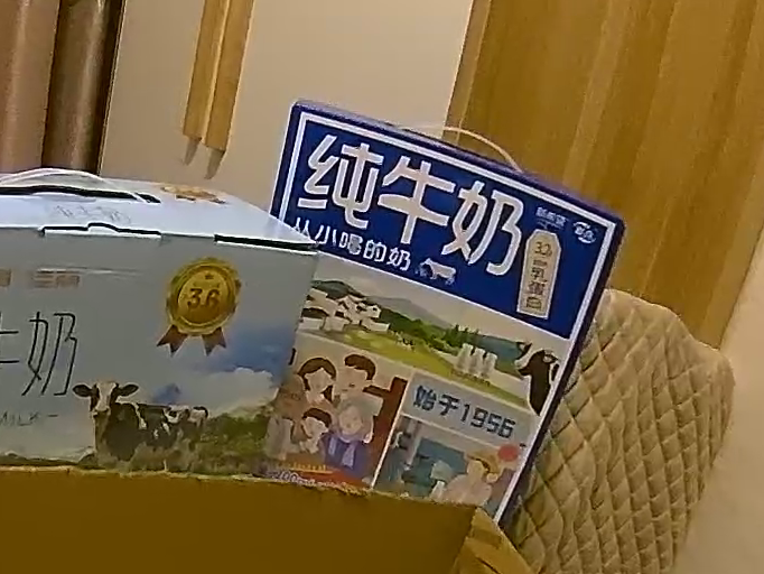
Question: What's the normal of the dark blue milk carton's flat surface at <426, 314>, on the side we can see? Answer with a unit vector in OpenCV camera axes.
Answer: (0.03, 0.24, -0.97)

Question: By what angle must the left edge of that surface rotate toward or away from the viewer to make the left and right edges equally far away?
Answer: Turn it 4 deg away from the viewer.

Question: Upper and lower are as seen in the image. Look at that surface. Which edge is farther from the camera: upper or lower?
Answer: Lower.

